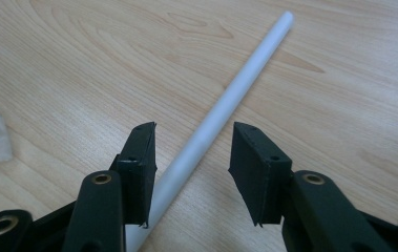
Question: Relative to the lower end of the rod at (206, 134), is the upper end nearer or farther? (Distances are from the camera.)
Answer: farther

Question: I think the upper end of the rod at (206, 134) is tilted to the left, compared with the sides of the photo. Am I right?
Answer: no

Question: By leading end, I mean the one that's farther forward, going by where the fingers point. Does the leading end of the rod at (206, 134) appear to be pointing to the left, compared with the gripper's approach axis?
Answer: no

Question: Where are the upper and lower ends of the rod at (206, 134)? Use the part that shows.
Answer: (289, 11) and (127, 251)

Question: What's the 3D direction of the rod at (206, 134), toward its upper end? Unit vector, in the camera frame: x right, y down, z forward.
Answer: (0.52, -0.74, 0.43)

